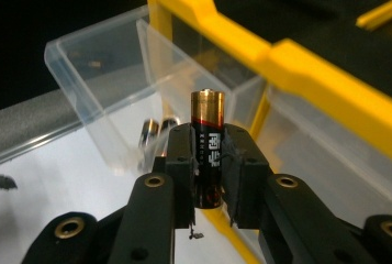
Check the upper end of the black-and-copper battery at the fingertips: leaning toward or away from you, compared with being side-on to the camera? Toward me.
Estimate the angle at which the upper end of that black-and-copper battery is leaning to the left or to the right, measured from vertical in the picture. To the left by 1 degree.
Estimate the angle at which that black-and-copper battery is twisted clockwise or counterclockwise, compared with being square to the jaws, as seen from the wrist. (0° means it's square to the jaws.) Counterclockwise by 2 degrees.
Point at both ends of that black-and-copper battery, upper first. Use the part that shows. column 207, row 89 and column 208, row 208
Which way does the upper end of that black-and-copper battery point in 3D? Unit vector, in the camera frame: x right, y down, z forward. [-0.02, -0.98, -0.19]
